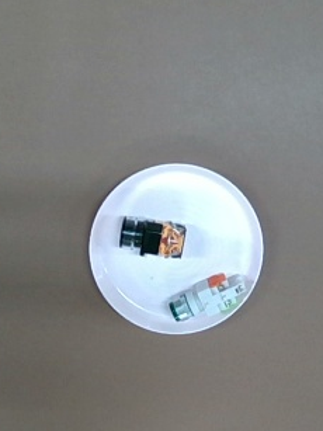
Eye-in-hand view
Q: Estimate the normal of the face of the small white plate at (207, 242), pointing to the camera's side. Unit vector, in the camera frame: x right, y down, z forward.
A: x=-0.01, y=0.15, z=-0.99
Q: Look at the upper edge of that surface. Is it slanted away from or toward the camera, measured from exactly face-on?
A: toward
